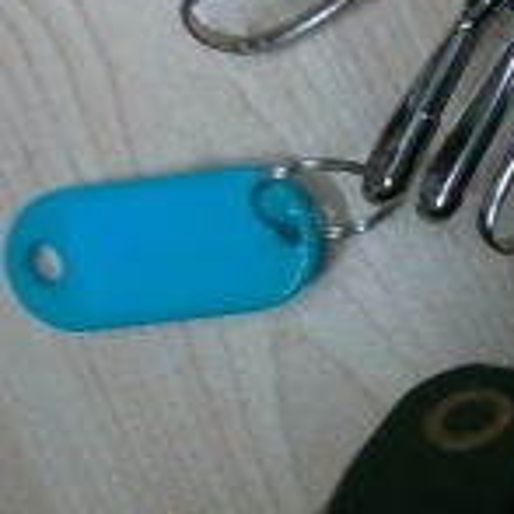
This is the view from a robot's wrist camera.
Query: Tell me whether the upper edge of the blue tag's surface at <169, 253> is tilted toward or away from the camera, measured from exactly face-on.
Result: Toward the camera
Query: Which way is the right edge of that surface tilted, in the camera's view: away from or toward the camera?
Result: Toward the camera
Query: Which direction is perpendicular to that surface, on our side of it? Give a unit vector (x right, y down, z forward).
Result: x=-0.48, y=0.28, z=-0.83
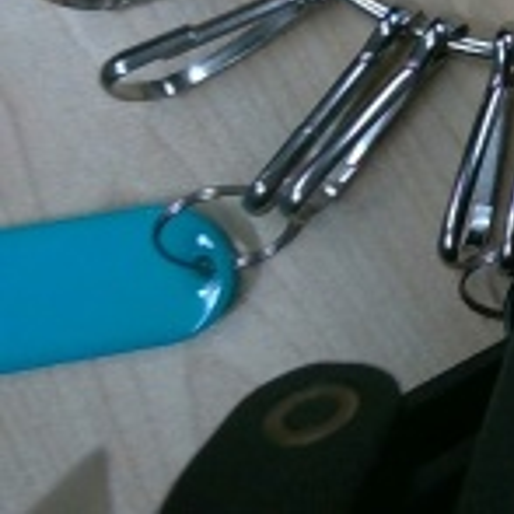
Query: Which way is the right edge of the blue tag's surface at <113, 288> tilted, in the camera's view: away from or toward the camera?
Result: Toward the camera
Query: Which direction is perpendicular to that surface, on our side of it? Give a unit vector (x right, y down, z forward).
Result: x=-0.37, y=0.20, z=-0.90
